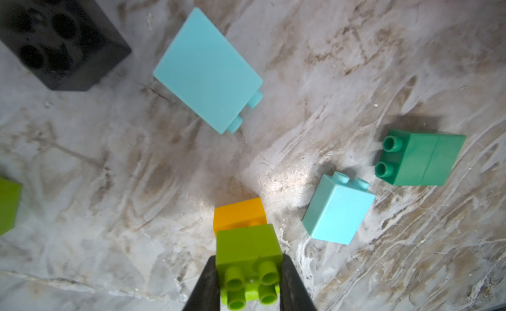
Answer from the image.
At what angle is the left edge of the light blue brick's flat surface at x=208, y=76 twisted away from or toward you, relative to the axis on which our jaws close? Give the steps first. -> Normal (right, down, forward): x=0.13, y=0.31, z=-0.94
Line between the fingertips: x=1.00, y=0.00, z=0.02
Result: 7° toward me
